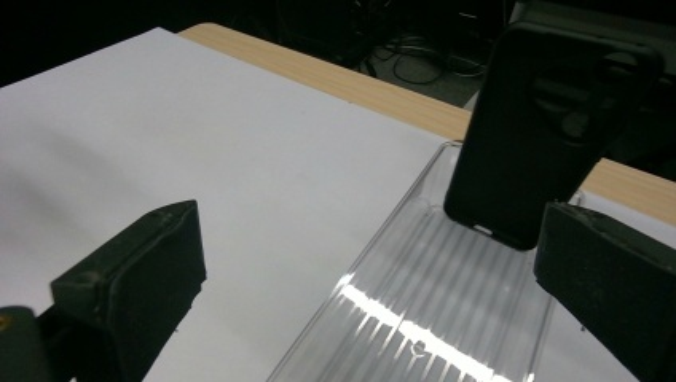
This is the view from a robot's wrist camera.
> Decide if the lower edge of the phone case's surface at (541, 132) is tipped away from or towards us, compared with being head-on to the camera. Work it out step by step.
Normal (right, down, forward): x=-0.52, y=0.61, z=-0.60
Result: Away from us
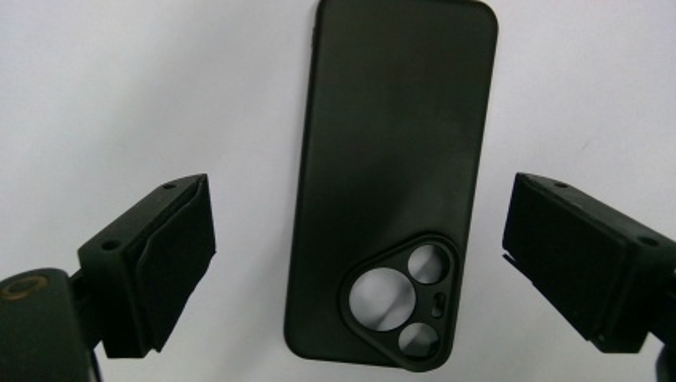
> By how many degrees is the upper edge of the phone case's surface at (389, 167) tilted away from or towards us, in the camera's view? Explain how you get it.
Normal (right, down, forward): x=0.01, y=0.08, z=-1.00
Result: 1° towards us
